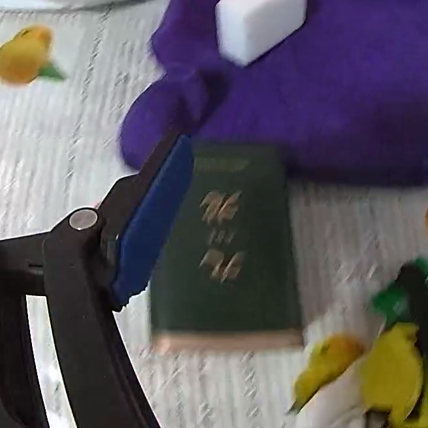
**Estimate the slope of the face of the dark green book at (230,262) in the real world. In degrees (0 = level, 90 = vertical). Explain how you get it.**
Normal (right, down, forward): [0.02, -0.26, -0.97]
Up: [0.01, -0.24, -0.97]
Result: 1 deg

